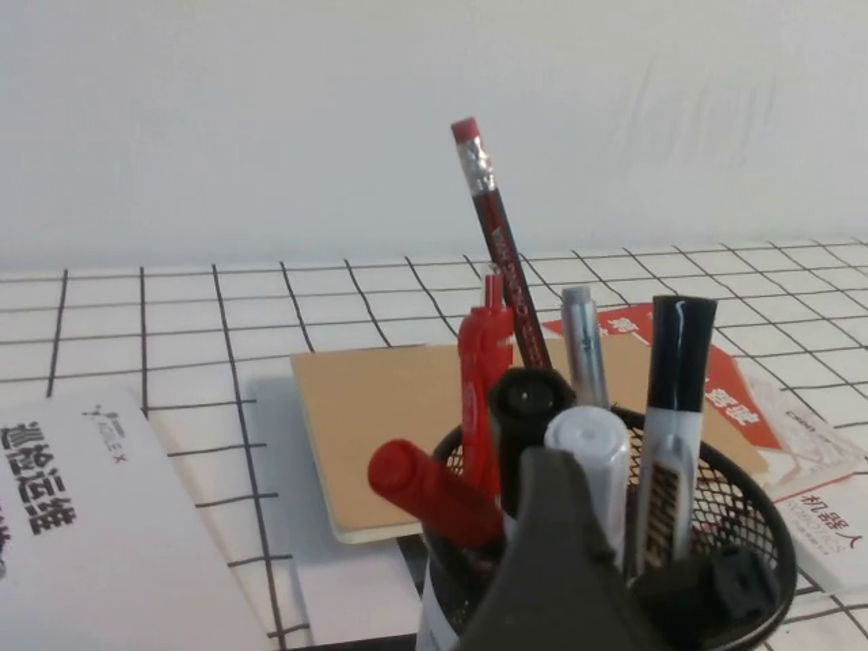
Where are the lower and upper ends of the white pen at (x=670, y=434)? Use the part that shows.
(x=658, y=576) and (x=682, y=296)
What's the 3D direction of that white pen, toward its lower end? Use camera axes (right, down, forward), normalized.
(-0.08, 1.00, 0.03)
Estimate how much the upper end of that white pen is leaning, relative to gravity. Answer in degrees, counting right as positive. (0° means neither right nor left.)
-12
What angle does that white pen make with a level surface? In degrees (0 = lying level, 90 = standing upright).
64 degrees
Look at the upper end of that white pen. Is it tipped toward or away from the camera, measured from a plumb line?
away
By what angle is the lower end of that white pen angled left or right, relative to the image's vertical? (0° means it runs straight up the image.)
5 degrees left
